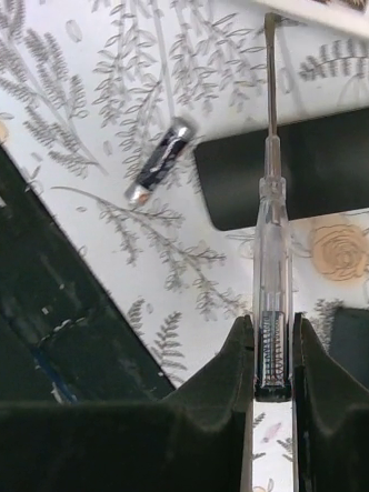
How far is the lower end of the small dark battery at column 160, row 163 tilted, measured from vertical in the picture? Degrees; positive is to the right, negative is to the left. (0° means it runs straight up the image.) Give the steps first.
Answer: Ends: lower column 132, row 205; upper column 188, row 121
Result: -34
